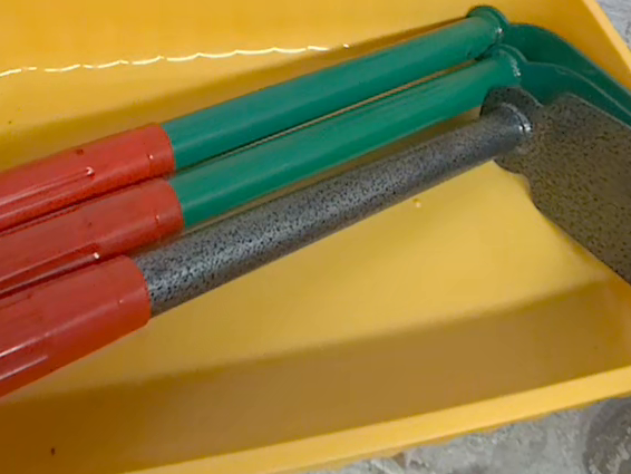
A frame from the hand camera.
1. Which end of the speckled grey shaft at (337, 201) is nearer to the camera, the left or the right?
left
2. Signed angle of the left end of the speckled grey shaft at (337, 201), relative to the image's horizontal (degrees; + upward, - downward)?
-24
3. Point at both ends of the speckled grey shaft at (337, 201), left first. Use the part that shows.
(143, 287) and (528, 117)
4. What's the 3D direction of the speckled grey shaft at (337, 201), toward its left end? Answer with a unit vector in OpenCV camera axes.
(-0.76, 0.33, -0.56)
